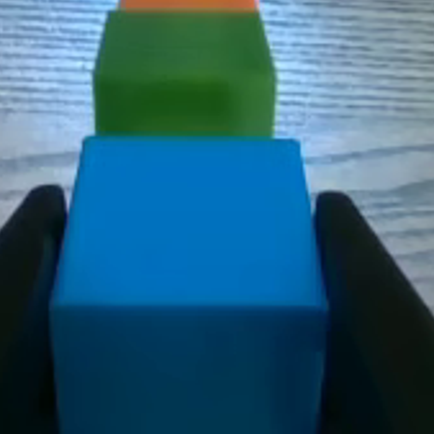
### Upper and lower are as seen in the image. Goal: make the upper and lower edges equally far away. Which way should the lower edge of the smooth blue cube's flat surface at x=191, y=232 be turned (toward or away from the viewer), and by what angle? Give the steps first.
Normal (right, down, forward): (0.02, -0.72, -0.69)
Result: turn it 45° away from the viewer

